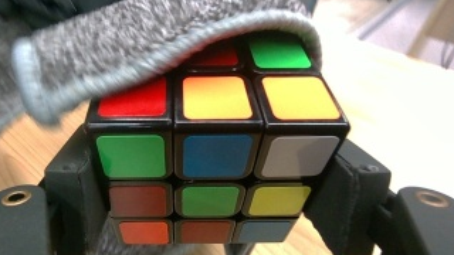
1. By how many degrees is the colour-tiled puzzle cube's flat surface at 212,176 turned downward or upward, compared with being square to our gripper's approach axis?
22 degrees downward
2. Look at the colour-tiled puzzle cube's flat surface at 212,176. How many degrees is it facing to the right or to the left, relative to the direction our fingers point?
1 degree to the right
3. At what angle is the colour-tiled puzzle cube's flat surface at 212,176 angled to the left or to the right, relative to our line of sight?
9 degrees to the right
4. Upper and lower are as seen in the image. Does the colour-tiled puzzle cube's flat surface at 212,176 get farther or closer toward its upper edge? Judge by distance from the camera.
closer
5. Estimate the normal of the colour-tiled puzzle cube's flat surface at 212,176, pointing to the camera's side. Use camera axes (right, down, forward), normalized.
x=0.14, y=0.66, z=-0.74
